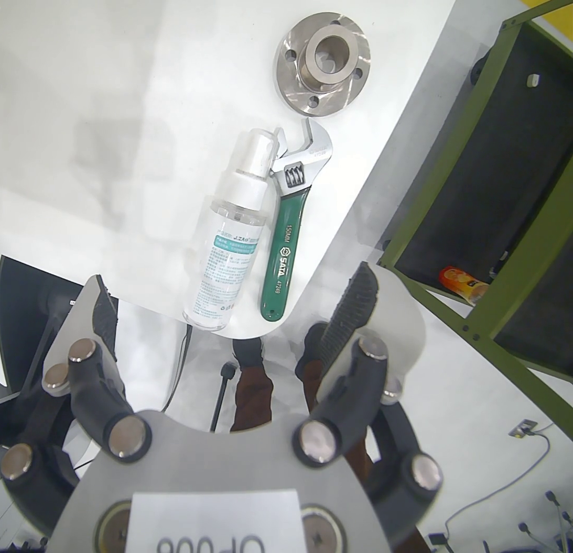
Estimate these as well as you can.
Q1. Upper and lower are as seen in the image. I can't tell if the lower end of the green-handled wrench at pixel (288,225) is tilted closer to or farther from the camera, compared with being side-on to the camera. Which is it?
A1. Farther from the camera

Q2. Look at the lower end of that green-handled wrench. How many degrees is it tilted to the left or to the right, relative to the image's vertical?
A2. 11 degrees to the left

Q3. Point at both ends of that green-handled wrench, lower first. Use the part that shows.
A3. (268,320) and (309,118)

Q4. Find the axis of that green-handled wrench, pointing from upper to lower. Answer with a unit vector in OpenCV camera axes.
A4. (-0.20, 0.90, 0.39)

